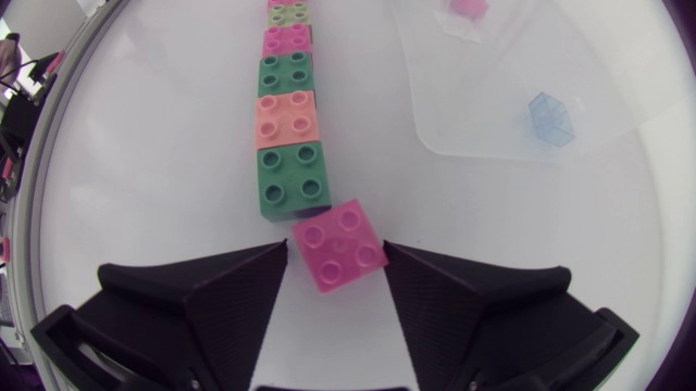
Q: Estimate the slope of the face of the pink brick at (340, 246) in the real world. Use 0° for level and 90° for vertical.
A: 6 degrees
